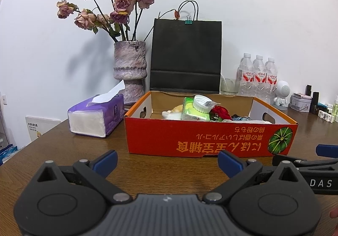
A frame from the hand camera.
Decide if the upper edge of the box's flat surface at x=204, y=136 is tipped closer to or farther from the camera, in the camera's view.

closer to the camera

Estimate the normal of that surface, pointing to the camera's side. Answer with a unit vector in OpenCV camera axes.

[-0.07, 0.40, -0.91]

